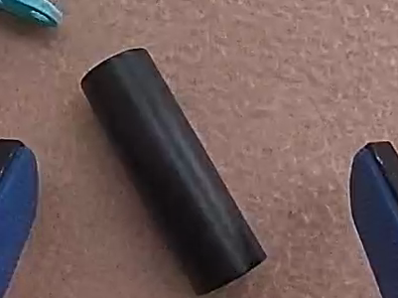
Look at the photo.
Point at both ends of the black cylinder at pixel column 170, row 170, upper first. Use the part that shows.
column 107, row 57 and column 236, row 280
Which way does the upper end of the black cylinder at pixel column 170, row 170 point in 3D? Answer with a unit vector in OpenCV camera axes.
x=-0.50, y=-0.86, z=0.10
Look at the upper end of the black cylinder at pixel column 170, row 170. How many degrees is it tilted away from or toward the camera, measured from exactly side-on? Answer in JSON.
{"direction": "away", "degrees": 6}
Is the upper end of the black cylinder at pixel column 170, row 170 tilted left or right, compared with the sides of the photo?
Left
